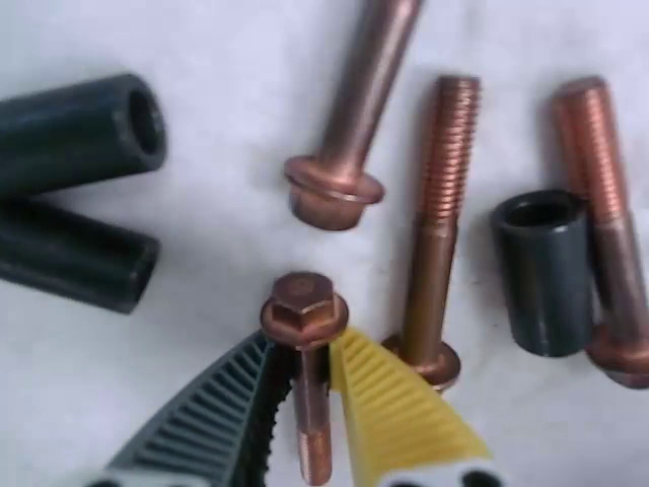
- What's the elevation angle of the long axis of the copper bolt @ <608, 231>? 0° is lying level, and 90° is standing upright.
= 6 deg
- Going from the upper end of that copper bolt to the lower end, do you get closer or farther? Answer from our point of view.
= Farther
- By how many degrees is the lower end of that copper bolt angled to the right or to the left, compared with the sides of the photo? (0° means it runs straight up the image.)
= Right by 8 deg
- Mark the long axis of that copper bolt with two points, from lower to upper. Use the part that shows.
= <630, 388> and <586, 78>
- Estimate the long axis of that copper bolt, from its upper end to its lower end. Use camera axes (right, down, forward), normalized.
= (0.37, 0.84, 0.39)
